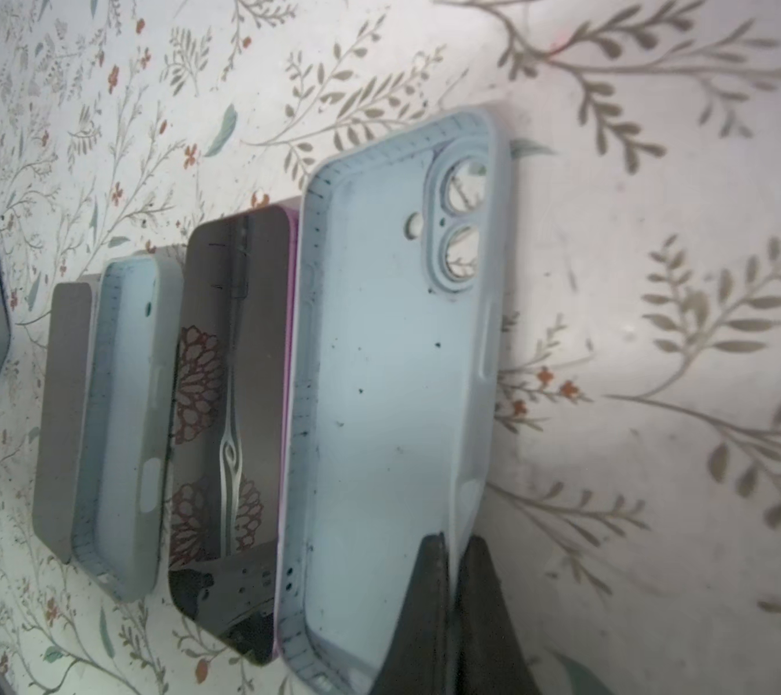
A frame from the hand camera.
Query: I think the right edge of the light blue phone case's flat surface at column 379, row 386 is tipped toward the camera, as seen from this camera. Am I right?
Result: yes
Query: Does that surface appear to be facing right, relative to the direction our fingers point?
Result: no
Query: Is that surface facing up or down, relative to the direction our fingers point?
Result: up
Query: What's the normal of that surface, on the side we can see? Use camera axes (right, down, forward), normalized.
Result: x=-0.63, y=-0.06, z=-0.77
